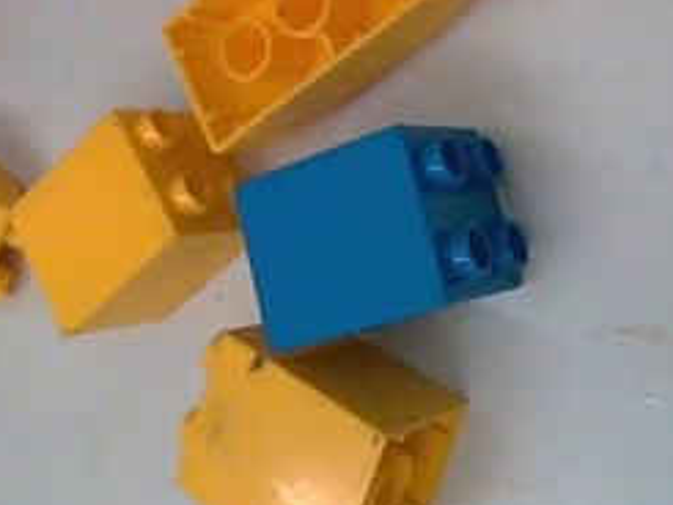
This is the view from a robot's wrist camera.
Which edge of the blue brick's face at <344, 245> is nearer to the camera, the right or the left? right
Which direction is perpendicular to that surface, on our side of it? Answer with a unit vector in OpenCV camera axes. [-0.53, 0.07, -0.85]
